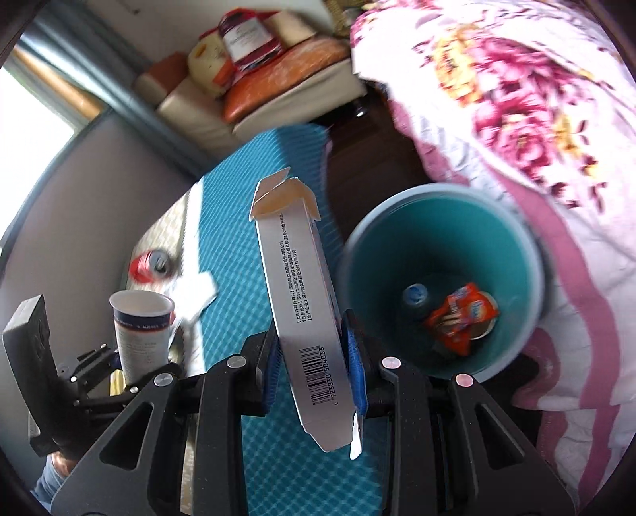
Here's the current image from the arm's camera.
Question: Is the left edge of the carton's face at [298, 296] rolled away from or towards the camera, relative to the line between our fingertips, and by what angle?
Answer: 0 degrees

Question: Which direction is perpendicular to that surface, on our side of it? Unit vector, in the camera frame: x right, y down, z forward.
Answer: x=0.02, y=-0.26, z=-0.97

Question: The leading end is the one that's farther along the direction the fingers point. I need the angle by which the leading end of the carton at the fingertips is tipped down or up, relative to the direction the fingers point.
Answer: 62 degrees up

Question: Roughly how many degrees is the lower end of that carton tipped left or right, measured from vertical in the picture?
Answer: 12 degrees right

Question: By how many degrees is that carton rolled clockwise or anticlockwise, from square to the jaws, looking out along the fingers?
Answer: 14 degrees anticlockwise

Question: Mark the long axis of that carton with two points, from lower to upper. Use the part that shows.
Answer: [335, 449] and [276, 169]

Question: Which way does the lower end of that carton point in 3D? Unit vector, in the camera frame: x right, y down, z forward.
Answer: x=0.21, y=0.95, z=-0.22

